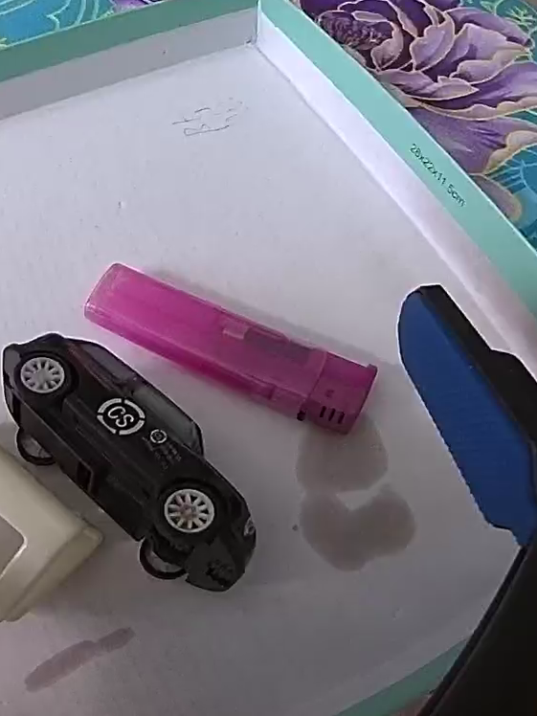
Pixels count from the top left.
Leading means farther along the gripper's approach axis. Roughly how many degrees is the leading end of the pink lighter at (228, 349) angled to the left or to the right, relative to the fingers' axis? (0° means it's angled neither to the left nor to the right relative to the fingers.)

61 deg left

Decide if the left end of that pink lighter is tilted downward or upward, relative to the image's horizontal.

up

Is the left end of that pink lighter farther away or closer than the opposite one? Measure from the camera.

farther away

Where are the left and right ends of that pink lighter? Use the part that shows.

(94, 283) and (364, 407)

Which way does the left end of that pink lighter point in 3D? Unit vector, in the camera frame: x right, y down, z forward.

x=-0.90, y=-0.42, z=0.11

